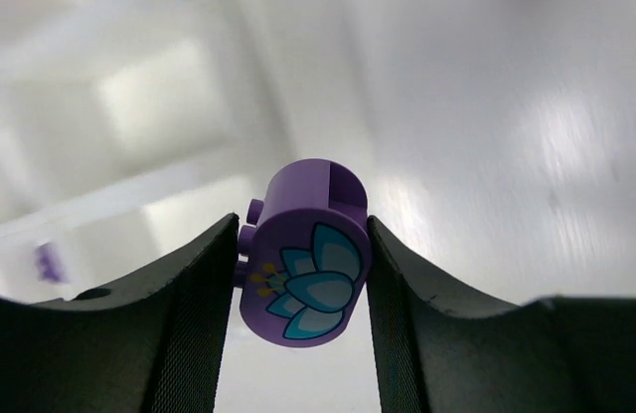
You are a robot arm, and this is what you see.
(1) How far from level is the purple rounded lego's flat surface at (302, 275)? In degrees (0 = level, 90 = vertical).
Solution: 20°
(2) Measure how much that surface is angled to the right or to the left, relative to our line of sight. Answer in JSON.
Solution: {"direction": "left", "degrees": 8}
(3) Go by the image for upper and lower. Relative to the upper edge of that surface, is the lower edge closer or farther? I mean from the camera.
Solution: farther
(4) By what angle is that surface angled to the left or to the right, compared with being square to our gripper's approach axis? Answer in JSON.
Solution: {"direction": "left", "degrees": 4}
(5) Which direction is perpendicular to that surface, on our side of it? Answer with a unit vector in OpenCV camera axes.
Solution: x=-0.07, y=0.53, z=-0.84
